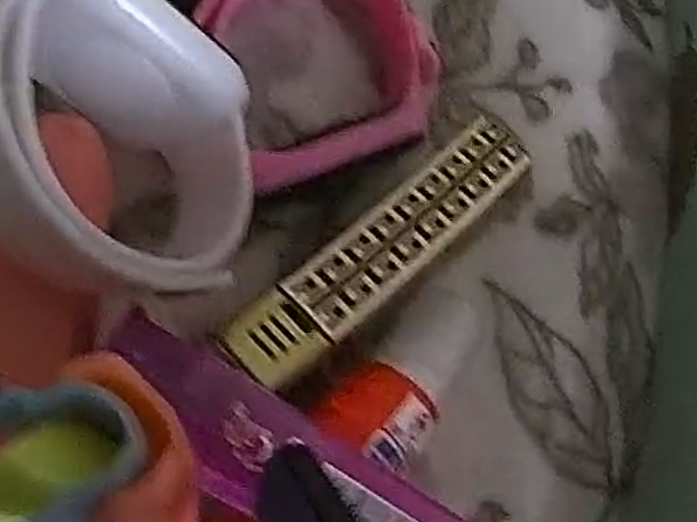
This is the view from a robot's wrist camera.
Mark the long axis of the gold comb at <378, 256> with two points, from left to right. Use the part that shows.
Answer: <239, 378> and <510, 128>
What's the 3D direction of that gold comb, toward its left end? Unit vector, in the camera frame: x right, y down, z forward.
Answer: x=-0.67, y=0.58, z=-0.46
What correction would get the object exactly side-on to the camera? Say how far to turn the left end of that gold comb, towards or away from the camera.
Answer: Turn it away from the camera by 31°.
